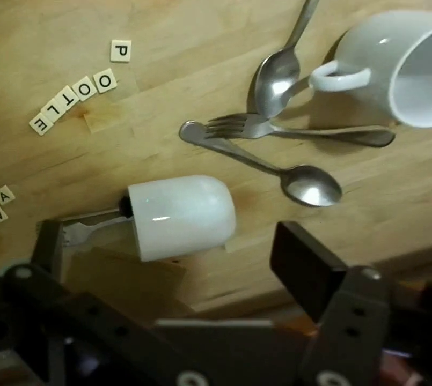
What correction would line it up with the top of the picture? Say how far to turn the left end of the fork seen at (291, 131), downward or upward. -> Turn it downward by 5 deg
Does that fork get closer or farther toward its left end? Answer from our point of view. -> Closer
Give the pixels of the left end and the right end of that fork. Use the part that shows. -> (205, 123) and (394, 139)
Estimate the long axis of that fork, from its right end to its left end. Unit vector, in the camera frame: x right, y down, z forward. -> x=-0.94, y=-0.08, z=-0.34
